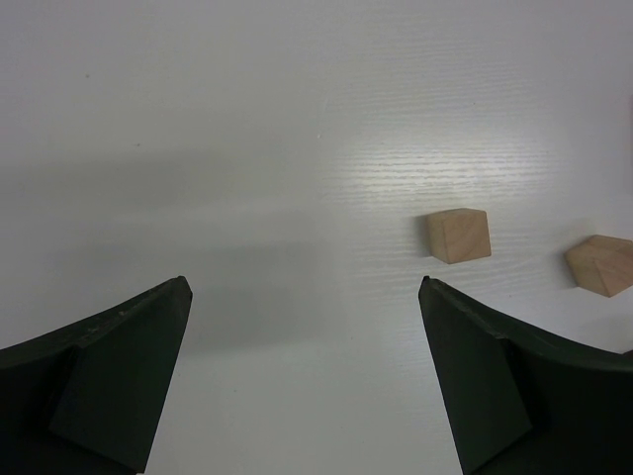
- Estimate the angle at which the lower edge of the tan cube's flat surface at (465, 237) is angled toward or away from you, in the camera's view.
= 6° away
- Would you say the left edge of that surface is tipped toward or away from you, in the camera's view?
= toward
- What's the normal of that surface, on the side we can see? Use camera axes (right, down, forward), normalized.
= (0.07, 0.10, -0.99)
